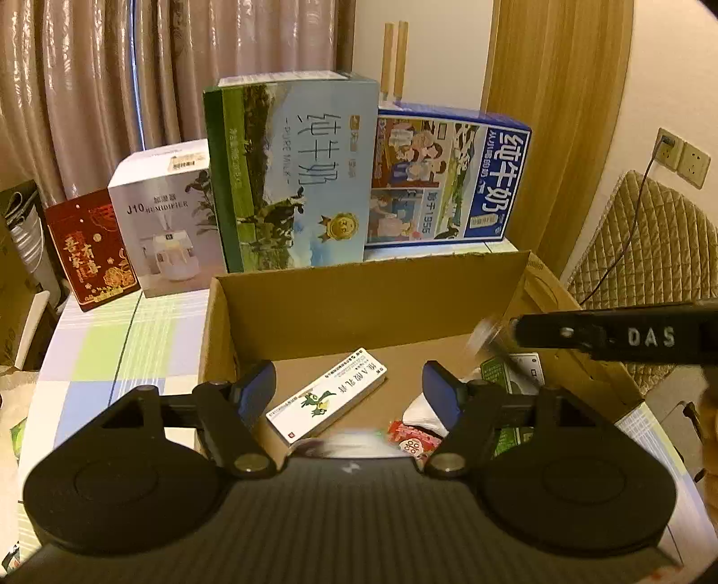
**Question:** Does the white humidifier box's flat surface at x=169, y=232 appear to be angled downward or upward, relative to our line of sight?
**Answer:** down

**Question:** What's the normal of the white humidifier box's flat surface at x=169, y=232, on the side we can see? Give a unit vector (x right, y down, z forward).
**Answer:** x=0.32, y=0.65, z=-0.69

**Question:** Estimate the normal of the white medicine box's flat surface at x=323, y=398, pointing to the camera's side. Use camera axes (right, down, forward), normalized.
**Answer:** x=0.11, y=-0.69, z=-0.72

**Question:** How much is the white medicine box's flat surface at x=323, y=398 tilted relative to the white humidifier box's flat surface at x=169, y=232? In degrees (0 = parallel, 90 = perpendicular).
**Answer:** 85°

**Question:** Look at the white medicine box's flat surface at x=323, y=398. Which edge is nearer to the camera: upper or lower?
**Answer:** lower

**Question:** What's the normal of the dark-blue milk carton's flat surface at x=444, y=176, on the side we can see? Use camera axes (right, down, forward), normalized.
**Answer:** x=0.21, y=0.64, z=-0.73

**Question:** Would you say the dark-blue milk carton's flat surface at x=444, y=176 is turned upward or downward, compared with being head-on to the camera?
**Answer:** down

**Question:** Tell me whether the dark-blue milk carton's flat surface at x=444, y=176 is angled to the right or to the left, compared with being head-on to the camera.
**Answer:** right

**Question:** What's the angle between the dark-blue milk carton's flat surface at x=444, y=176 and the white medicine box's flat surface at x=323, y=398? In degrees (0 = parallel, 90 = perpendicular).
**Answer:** 84°

